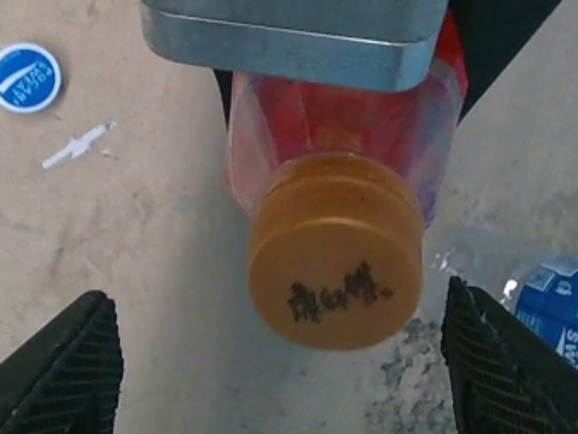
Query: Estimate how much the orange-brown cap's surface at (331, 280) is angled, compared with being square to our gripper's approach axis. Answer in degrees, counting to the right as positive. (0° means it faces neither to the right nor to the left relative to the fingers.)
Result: -3
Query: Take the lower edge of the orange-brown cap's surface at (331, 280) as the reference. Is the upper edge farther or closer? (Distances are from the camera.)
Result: Closer.
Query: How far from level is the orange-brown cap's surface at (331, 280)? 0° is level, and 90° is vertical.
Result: 37°.
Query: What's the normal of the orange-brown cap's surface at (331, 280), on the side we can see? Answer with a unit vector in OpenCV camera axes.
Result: x=-0.04, y=0.54, z=-0.84
